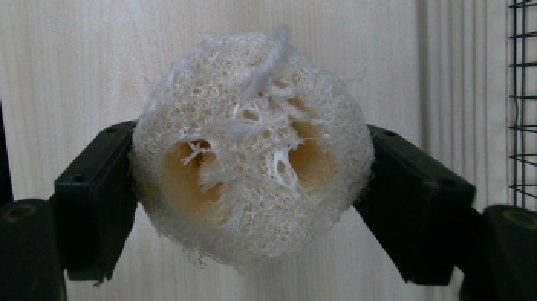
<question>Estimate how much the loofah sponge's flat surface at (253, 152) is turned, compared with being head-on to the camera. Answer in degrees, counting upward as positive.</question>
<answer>-21</answer>
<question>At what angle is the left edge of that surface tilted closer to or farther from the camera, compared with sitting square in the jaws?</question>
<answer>3 deg farther</answer>
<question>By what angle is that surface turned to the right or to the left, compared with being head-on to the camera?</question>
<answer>4 deg right</answer>
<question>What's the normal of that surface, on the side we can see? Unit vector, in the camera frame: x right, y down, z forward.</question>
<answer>[0.11, 0.35, -0.93]</answer>
